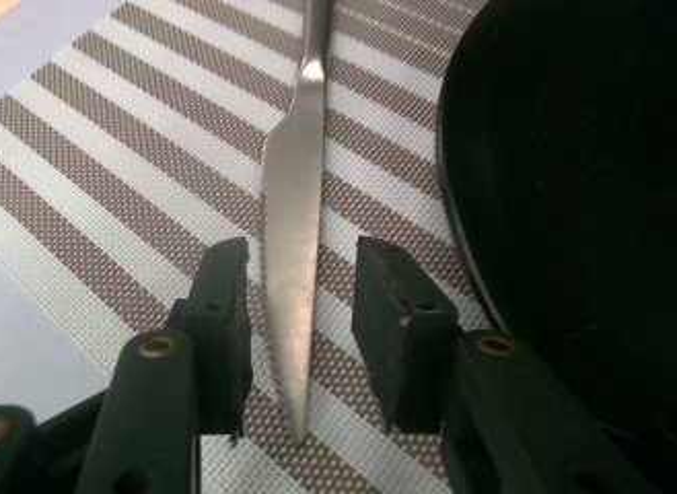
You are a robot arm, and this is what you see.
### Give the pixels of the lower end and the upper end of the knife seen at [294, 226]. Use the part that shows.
[280, 442] and [308, 0]

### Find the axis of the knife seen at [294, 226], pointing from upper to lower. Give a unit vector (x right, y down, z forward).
(-0.02, 0.91, -0.41)

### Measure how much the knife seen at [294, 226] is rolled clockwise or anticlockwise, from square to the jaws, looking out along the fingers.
7 degrees clockwise

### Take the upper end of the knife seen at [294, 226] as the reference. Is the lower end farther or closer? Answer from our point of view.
Closer

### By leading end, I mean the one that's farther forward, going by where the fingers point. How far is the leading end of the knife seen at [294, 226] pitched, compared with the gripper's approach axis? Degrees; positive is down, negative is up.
-48

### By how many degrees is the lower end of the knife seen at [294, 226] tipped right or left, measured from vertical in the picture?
4 degrees left

